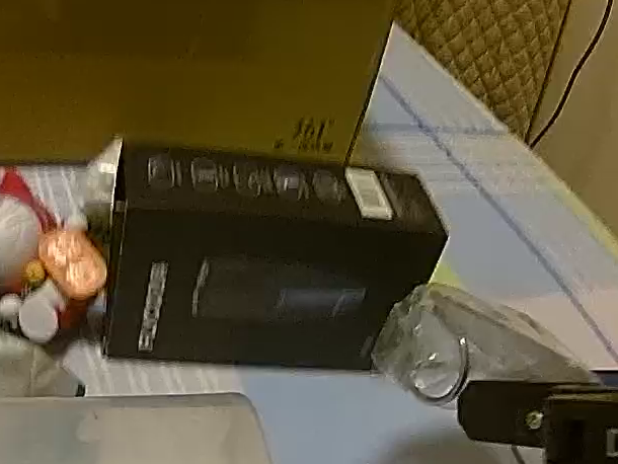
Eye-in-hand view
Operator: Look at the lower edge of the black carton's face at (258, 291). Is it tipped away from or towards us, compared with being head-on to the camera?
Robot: away
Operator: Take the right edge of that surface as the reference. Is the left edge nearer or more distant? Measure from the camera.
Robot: nearer
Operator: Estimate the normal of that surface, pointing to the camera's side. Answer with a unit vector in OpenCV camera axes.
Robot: [0.22, 0.58, -0.79]
